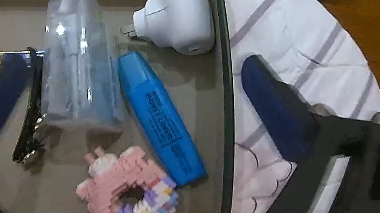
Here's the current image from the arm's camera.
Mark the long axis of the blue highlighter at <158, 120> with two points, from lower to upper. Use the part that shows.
<192, 184> and <125, 53>

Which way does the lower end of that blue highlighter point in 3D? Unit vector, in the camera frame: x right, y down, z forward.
[0.49, 0.87, -0.12]

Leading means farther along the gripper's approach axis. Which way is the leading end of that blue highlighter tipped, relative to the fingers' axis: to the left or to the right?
Left.

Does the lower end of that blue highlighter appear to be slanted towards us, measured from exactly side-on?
Yes.

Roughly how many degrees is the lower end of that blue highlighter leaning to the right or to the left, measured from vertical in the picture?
27 degrees right.

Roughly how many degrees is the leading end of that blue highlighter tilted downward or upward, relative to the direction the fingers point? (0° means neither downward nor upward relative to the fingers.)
34 degrees up.

